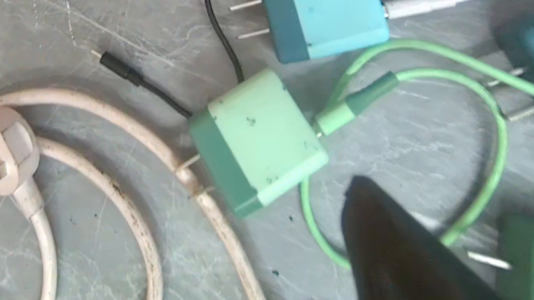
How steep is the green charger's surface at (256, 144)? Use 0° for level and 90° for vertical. 4 degrees.
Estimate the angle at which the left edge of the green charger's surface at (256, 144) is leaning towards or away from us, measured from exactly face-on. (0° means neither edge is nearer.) 3 degrees away from us.
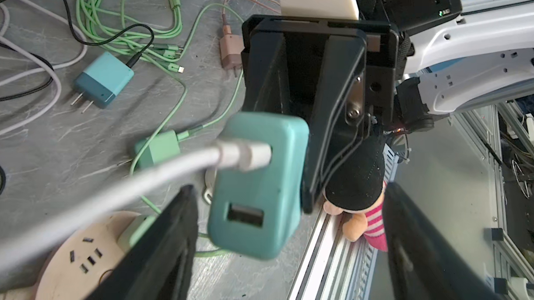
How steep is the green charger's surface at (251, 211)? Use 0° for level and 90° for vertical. 48 degrees.
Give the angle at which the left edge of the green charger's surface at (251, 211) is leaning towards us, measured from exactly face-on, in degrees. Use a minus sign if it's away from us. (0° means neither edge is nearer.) -13
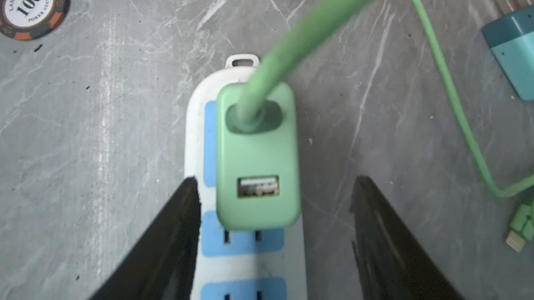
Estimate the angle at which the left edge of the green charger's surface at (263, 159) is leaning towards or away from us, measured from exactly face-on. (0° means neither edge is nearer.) 2 degrees towards us.
